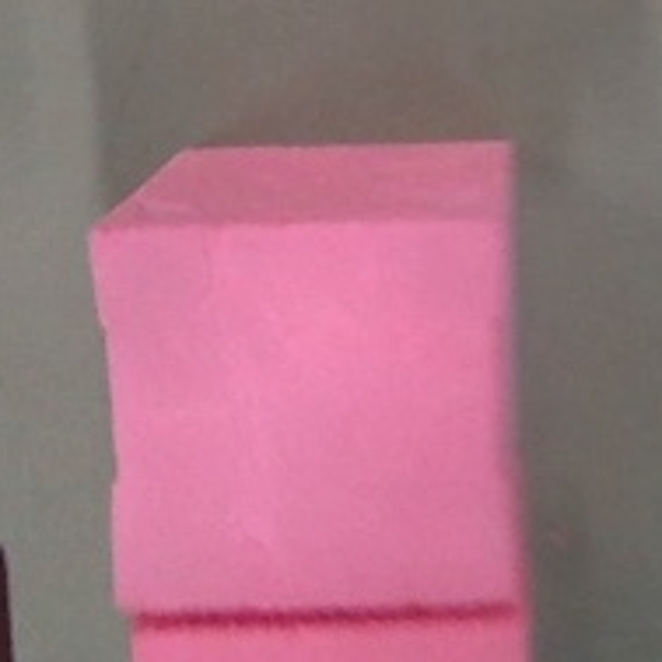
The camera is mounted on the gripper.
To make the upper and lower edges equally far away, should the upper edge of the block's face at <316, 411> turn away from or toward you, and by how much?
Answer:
turn it away from me by 19°
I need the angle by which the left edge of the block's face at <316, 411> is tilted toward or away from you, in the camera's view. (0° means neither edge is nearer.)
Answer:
away from me by 7°
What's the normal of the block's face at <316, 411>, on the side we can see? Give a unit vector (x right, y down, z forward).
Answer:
x=-0.11, y=0.27, z=-0.96
